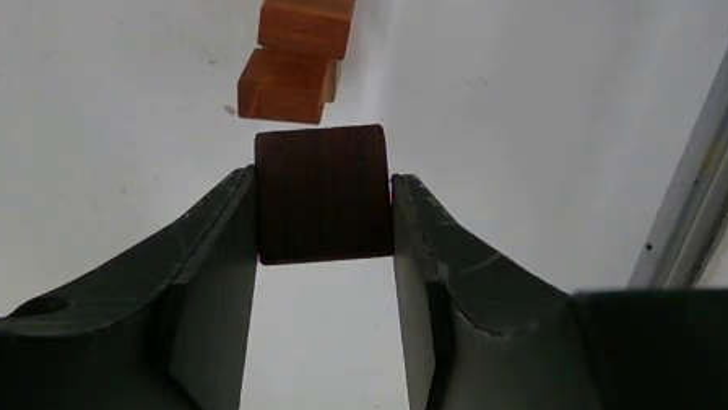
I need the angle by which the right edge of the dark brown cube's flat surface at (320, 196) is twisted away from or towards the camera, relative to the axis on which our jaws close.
2 degrees towards

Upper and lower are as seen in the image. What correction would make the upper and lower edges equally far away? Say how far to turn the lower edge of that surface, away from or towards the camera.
Turn it 2 degrees away from the camera

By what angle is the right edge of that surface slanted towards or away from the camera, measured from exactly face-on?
5 degrees towards

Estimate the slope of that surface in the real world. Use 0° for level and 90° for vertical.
40 degrees

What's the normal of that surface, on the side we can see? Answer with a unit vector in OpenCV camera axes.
[-0.02, -0.02, -1.00]

